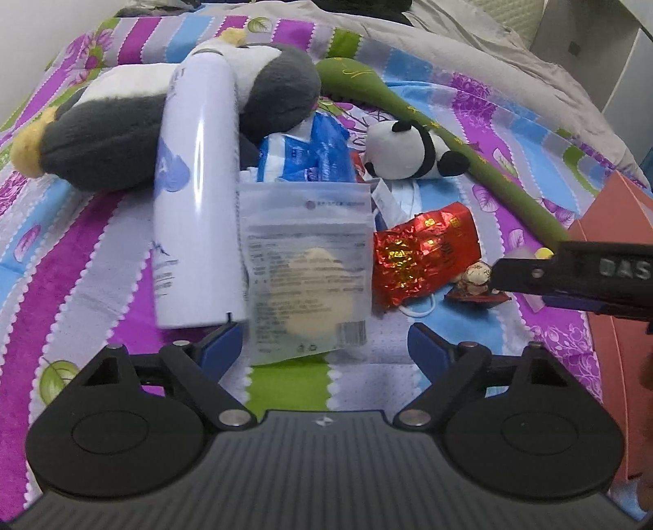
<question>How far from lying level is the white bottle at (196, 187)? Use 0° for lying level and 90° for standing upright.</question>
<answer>22 deg</answer>
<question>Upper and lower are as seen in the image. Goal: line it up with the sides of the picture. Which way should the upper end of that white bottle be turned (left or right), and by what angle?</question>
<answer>Turn it 1 deg left</answer>
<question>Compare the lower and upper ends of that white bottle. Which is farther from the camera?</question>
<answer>Upper</answer>
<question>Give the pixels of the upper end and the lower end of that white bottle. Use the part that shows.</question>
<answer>(206, 50) and (204, 326)</answer>
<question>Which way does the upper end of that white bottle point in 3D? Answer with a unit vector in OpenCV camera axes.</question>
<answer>(-0.16, -0.97, 0.18)</answer>
